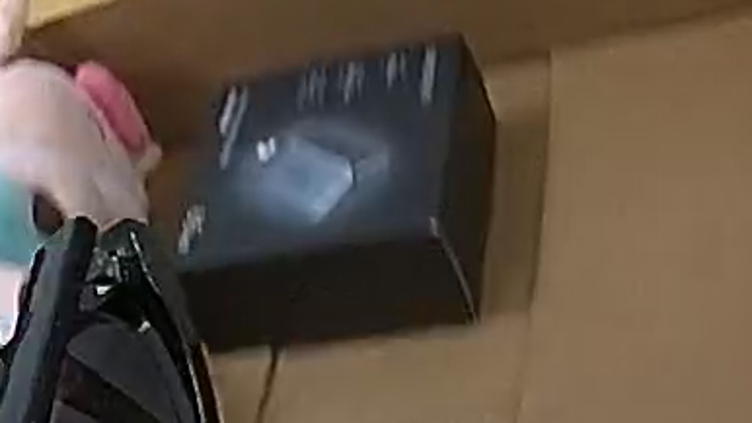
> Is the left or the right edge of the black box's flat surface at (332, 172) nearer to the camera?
The right edge.
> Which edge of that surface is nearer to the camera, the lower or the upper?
The lower edge.
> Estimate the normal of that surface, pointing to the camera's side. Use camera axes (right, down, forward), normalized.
[-0.33, -0.71, -0.63]
